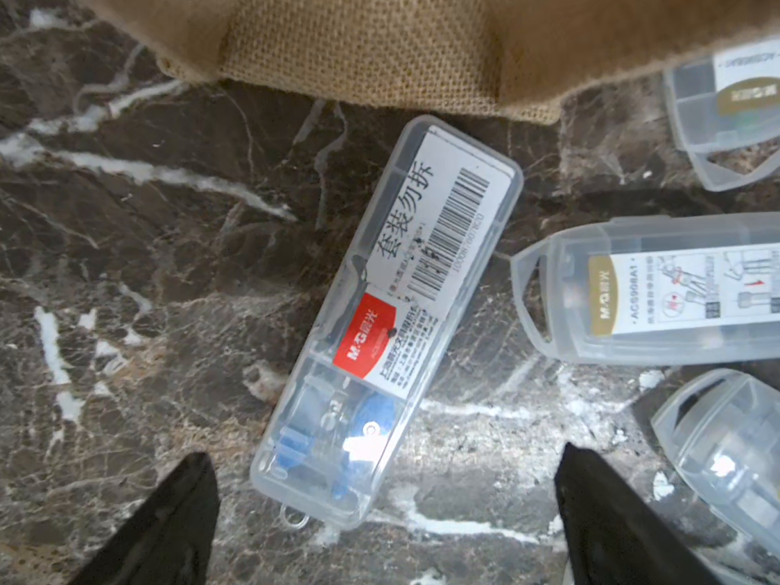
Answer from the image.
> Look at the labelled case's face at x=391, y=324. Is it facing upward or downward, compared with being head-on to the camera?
Downward
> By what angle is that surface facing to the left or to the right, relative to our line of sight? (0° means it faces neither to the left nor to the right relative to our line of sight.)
4 deg to the right
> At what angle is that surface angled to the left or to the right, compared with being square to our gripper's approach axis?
3 deg to the right
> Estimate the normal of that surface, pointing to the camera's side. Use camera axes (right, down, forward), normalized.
[0.06, 0.25, -0.97]
